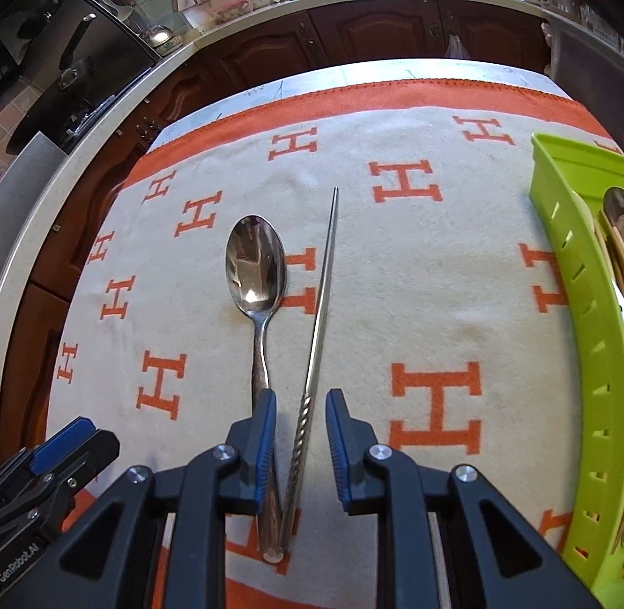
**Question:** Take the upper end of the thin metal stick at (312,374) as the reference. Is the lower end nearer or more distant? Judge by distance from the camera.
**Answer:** Nearer

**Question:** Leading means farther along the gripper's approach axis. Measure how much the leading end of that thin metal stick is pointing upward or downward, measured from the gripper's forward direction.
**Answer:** Upward by 57°

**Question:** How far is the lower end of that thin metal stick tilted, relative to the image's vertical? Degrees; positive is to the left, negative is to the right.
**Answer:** 9

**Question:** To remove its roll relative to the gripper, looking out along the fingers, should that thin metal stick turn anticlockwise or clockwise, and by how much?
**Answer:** Turn it anticlockwise by 11°

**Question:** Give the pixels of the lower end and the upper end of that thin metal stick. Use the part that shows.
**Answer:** (281,558) and (337,187)

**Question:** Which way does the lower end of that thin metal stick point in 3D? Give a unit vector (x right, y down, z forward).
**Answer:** x=-0.14, y=0.91, z=-0.38

